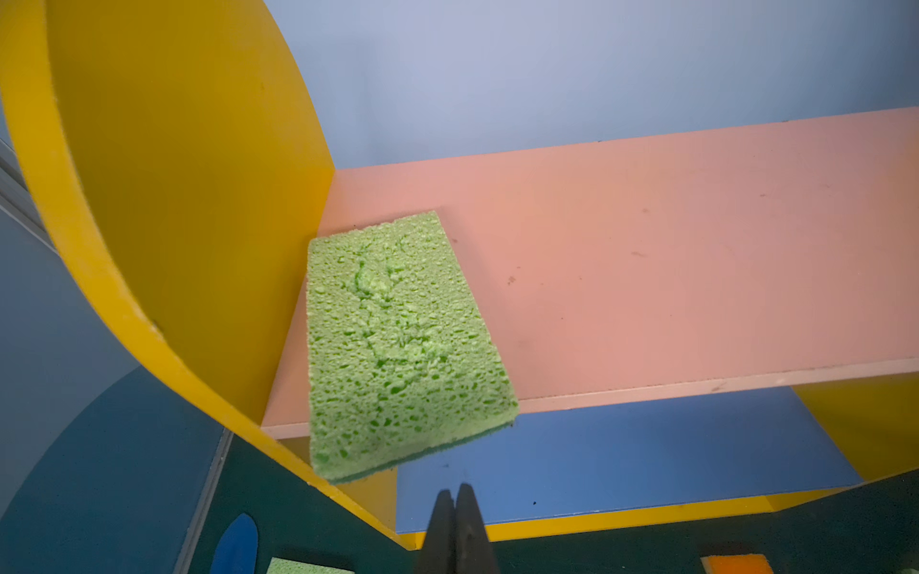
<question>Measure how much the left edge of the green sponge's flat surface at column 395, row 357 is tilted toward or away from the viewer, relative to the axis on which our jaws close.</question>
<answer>3 deg away.</answer>
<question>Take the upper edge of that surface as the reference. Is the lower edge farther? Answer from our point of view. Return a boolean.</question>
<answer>False</answer>
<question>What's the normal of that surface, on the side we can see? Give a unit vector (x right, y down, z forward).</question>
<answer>[-0.02, -0.69, -0.72]</answer>
